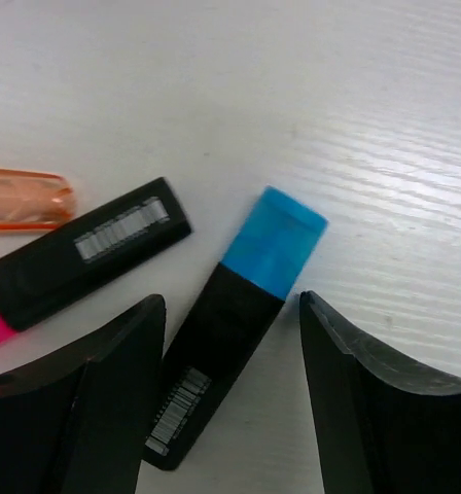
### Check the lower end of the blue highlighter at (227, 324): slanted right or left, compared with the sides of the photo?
left

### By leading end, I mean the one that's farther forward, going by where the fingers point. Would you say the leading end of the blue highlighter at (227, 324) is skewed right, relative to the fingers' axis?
yes

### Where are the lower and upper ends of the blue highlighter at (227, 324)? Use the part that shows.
(152, 465) and (294, 198)

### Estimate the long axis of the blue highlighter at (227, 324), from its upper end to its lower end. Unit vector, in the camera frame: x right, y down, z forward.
[-0.46, 0.88, 0.05]

